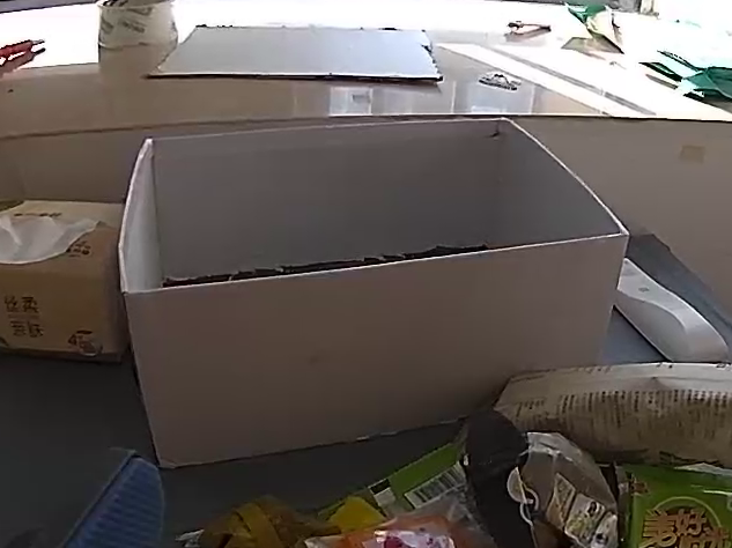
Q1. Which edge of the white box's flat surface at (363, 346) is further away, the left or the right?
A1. the right edge

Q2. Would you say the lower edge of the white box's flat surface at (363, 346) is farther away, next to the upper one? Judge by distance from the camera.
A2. yep

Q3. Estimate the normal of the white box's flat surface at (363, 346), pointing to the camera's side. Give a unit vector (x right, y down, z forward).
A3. x=0.28, y=0.52, z=-0.81

